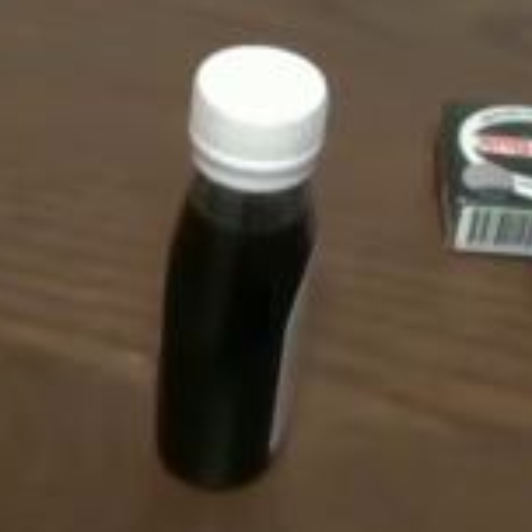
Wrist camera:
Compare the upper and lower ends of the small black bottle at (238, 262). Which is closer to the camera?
the upper end
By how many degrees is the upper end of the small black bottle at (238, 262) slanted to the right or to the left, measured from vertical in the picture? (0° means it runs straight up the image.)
6 deg to the right
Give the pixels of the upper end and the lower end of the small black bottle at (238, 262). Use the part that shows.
(262, 47) and (213, 488)
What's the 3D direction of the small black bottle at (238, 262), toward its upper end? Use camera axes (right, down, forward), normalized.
x=0.10, y=-0.83, z=-0.55
